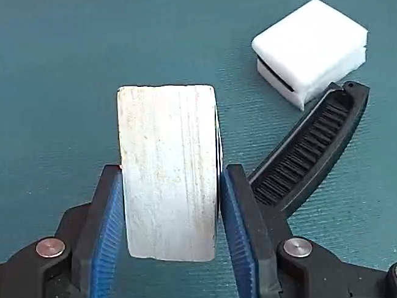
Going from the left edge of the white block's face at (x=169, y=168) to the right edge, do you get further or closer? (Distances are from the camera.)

closer

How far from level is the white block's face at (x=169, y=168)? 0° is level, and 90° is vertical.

47 deg

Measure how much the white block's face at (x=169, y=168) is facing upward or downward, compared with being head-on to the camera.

down by 14 deg

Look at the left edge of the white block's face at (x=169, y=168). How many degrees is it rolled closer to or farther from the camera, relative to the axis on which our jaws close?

farther by 9 deg

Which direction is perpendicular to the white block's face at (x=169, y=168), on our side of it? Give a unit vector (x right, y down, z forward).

x=-0.08, y=0.19, z=-0.98

